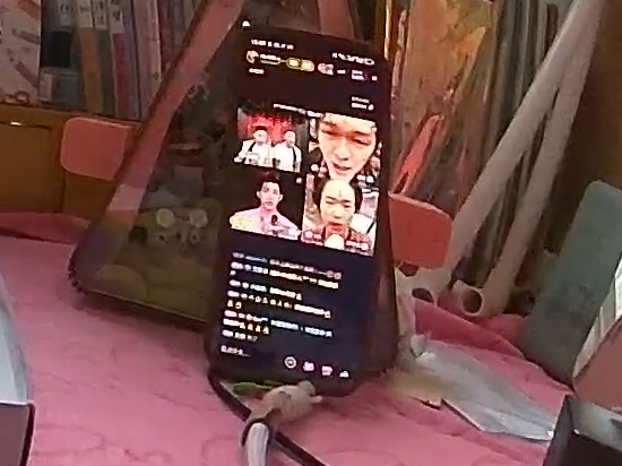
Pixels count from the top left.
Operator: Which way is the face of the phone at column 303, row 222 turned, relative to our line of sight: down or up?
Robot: Up
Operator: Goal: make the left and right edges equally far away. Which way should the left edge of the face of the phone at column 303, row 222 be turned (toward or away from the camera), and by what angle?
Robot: Turn it 5° away from the camera
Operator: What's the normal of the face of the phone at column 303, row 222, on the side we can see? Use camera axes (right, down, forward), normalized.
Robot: (0.09, -0.17, -0.98)
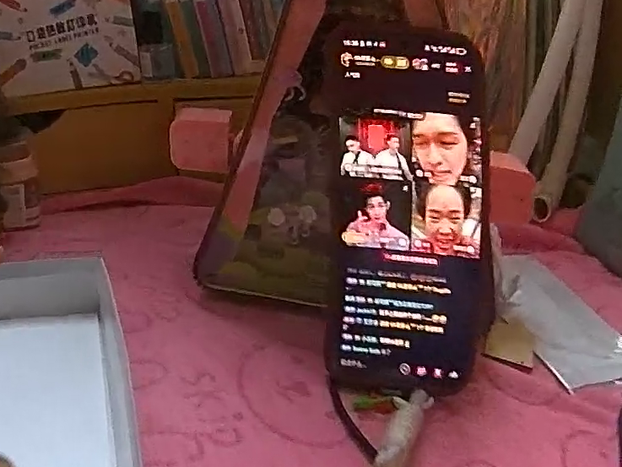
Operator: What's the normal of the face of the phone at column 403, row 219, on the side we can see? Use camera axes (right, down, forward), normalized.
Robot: (-0.02, 0.09, -1.00)
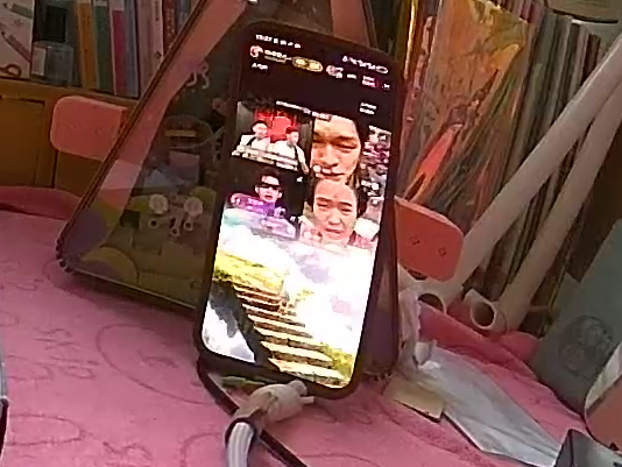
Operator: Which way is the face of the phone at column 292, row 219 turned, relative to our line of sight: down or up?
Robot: Up
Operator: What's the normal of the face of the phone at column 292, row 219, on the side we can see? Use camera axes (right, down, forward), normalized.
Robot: (0.09, -0.13, -0.99)
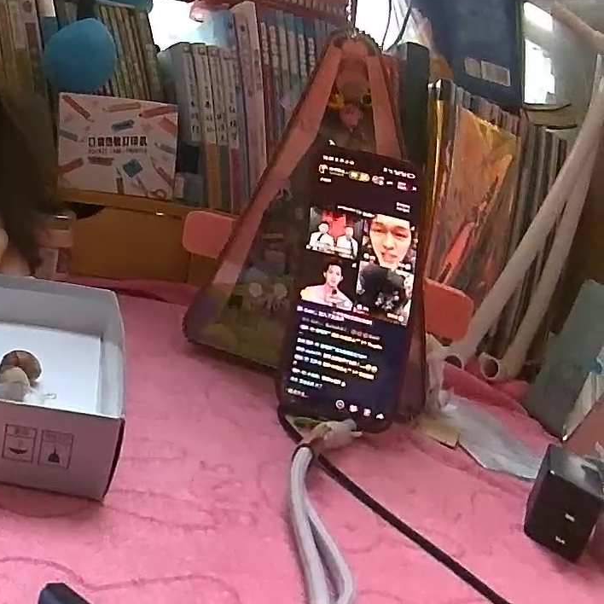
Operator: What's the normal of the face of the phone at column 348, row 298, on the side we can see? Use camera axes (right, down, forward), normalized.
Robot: (-0.04, -0.17, -0.98)
